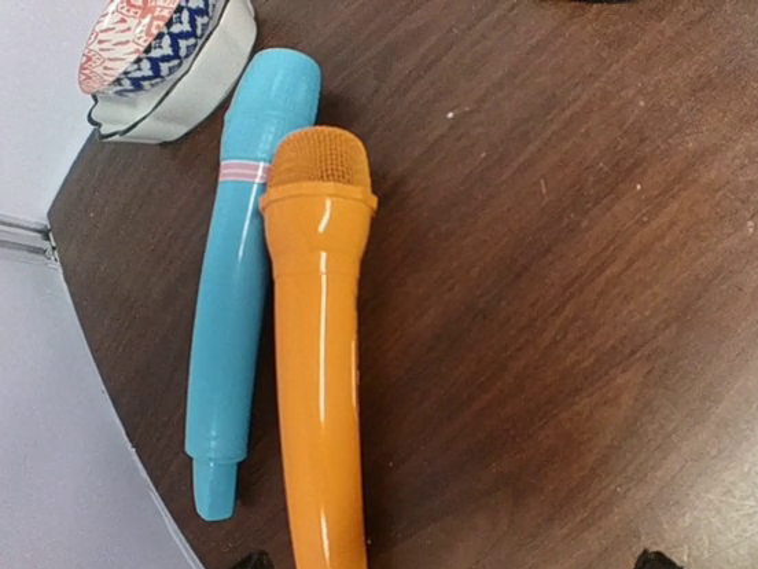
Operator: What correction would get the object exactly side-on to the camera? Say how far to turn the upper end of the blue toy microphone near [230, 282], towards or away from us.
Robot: turn it away from us by 3 degrees
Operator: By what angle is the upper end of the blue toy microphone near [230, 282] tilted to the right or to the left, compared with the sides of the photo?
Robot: right by 7 degrees
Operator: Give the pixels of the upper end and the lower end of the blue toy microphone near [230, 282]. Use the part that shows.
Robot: [279, 47] and [218, 520]
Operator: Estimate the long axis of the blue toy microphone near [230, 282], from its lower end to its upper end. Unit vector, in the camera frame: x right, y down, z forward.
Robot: (0.15, -0.99, 0.00)
